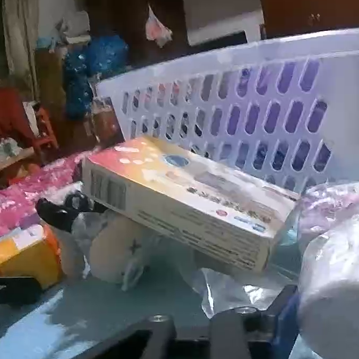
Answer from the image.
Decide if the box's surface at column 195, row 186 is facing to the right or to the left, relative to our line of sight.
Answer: right
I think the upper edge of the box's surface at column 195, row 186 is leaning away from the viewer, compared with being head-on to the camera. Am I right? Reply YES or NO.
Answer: YES
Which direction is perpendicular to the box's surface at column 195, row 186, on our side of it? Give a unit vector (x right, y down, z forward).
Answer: [0.14, -0.88, -0.45]
